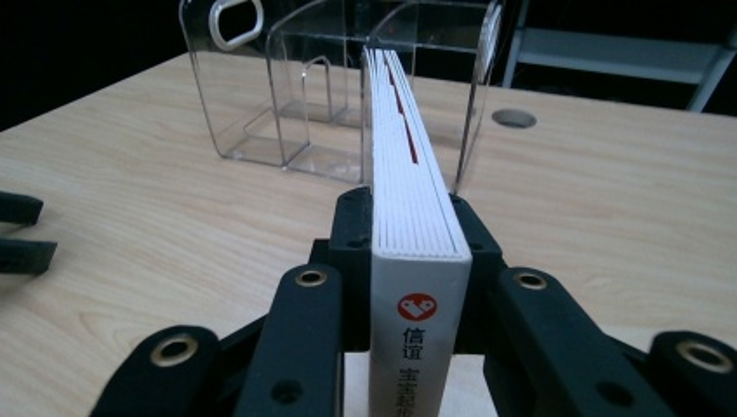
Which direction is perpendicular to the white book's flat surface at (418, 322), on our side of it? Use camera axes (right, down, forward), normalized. (-0.01, 0.47, -0.88)
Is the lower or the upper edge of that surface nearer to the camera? the upper edge
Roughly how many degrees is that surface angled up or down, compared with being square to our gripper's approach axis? down by 10°
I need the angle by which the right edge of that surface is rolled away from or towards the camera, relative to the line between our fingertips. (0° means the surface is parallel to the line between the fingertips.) towards the camera by 1°
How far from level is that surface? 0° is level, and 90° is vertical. 78°
